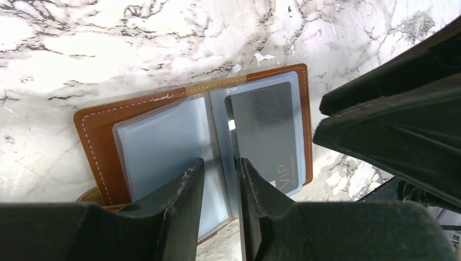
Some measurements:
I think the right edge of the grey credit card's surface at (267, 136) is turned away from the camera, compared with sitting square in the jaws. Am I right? yes
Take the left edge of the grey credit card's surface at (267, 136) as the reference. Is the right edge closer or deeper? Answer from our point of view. deeper
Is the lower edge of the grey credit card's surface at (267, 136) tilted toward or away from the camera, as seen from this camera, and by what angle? 14° away
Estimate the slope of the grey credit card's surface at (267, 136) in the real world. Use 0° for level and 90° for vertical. 5°
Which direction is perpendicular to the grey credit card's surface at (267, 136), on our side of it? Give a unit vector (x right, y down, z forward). [0.47, 0.17, -0.87]
